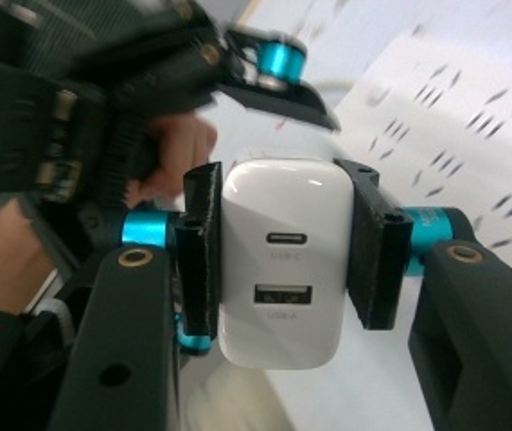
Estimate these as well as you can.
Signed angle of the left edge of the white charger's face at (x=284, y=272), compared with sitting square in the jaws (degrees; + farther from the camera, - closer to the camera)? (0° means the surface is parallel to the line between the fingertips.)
3
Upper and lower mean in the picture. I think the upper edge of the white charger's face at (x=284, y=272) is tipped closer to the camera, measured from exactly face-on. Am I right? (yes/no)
yes
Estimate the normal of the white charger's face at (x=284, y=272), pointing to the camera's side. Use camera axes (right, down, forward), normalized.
x=-0.02, y=0.23, z=-0.97
